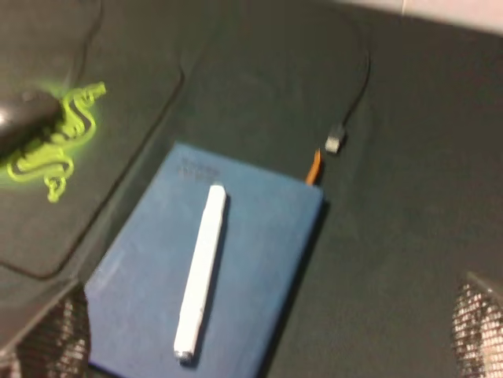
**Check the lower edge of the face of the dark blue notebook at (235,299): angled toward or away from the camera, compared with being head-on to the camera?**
toward the camera

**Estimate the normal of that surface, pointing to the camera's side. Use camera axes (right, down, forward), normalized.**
(-0.08, -0.56, -0.83)

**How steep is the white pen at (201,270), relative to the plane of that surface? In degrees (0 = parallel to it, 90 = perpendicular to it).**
2 degrees

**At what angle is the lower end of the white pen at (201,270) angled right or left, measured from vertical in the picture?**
left by 12 degrees

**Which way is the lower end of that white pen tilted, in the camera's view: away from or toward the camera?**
toward the camera

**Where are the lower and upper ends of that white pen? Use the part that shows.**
(181,363) and (219,184)

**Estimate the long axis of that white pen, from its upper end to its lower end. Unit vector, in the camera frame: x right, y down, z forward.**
(-0.13, 0.81, -0.58)

